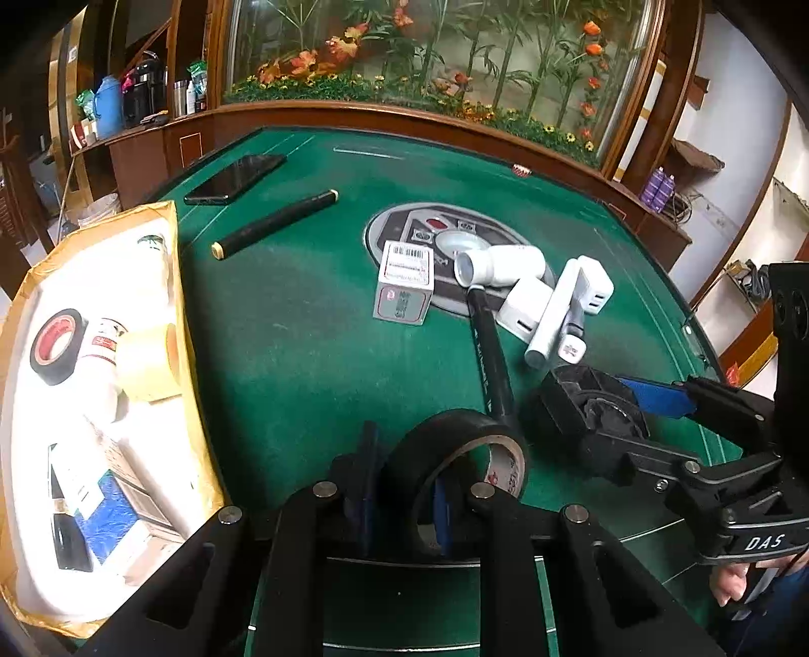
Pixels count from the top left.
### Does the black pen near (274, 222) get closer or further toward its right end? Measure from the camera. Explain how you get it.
Ends: right (338, 193); left (212, 255)
Axis, left to right (right, down, forward): [0.55, -0.55, 0.62]
Result: further

